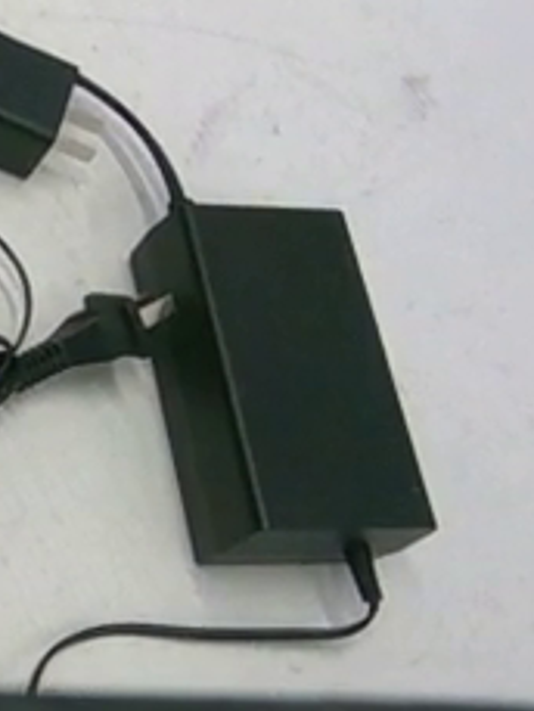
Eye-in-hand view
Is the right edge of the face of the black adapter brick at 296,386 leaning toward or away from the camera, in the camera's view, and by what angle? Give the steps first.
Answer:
Normal (right, down, forward): [0.50, -0.40, -0.77]
Result: 34 degrees away from the camera
